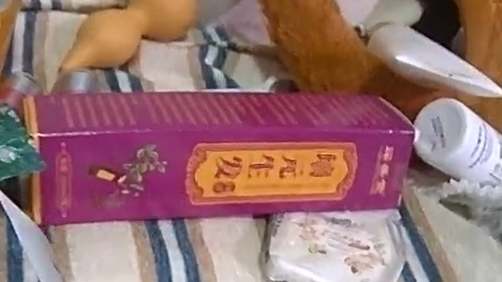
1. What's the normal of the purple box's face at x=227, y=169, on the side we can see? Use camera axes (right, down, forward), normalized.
[0.31, 0.35, -0.88]
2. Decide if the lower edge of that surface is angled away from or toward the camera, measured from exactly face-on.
away
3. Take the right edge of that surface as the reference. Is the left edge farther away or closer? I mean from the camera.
closer
